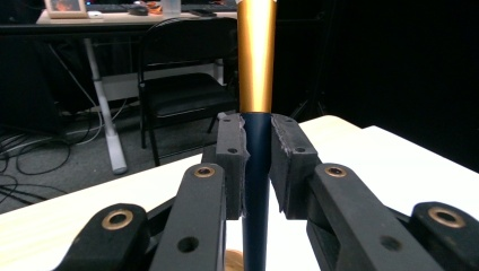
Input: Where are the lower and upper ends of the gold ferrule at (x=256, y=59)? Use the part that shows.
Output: (x=255, y=112) and (x=258, y=0)
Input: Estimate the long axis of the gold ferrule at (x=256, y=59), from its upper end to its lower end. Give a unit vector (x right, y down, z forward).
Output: x=-0.02, y=0.99, z=0.10
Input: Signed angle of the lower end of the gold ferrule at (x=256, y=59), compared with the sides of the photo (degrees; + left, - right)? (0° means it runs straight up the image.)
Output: 2
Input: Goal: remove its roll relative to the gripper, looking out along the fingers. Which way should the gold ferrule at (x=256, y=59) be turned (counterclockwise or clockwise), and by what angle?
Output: Turn it 1 deg counterclockwise.
